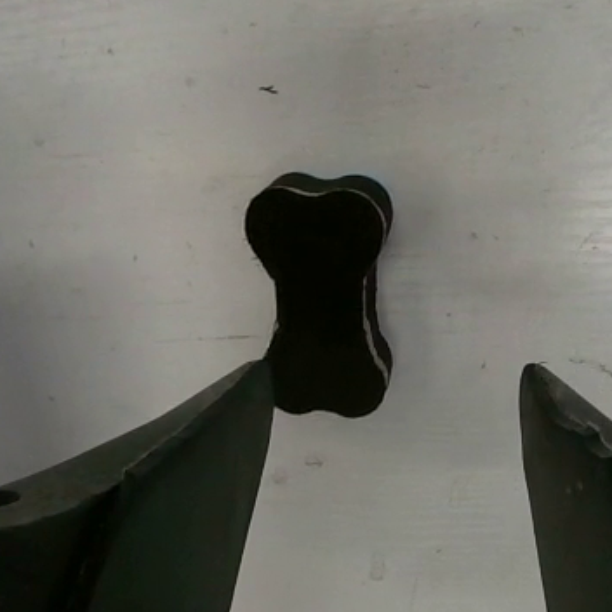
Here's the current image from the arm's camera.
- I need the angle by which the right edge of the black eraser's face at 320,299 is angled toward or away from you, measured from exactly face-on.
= 12° toward
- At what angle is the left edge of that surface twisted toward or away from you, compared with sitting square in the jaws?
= 3° away
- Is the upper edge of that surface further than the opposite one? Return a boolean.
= false
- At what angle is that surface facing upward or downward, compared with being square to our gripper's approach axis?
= 27° up
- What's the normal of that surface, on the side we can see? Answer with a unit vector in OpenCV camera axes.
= [-0.21, 0.41, -0.89]
